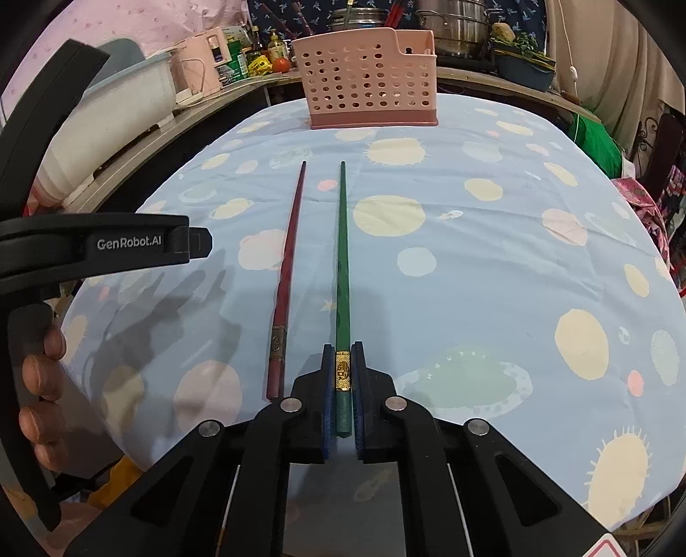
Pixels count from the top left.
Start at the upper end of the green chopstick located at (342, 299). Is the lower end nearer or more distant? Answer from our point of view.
nearer

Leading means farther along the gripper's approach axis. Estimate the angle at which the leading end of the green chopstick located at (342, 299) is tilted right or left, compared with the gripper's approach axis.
left by 1°

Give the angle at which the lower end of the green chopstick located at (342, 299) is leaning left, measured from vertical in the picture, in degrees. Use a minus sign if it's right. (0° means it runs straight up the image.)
0

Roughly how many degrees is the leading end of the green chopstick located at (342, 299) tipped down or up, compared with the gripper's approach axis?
up by 34°

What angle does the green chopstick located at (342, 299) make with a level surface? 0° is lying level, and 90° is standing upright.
4°

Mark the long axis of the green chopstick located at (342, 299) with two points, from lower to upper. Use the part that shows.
(343, 437) and (342, 161)

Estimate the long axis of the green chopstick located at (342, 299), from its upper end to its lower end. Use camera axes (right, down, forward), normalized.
(0.00, 0.73, -0.68)

